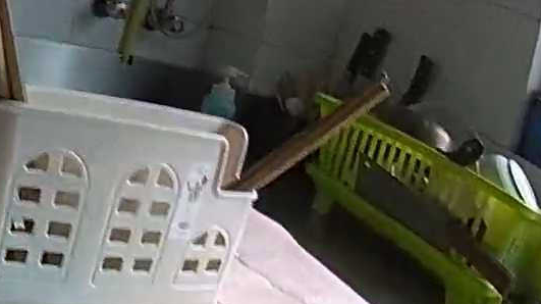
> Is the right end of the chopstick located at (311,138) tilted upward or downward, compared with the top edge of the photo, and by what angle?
Upward by 35 degrees.
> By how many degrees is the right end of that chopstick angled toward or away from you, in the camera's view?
0 degrees.
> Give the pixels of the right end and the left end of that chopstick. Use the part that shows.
(386,85) and (234,192)
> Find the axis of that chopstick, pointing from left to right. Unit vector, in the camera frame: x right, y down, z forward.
(0.82, -0.57, -0.07)
